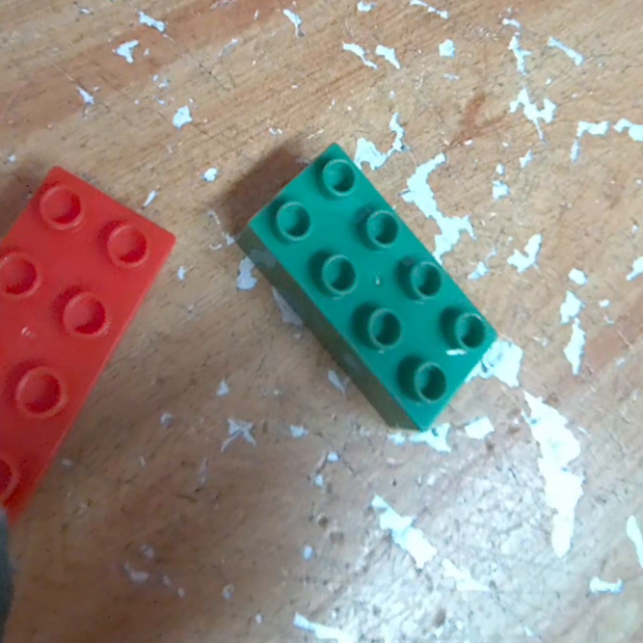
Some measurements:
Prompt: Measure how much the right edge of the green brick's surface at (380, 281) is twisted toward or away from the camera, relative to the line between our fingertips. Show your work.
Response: Normal (right, down, forward): [0.27, -0.09, -0.96]
Line between the fingertips: [1.00, 0.00, 0.00]
Result: 16° away from the camera

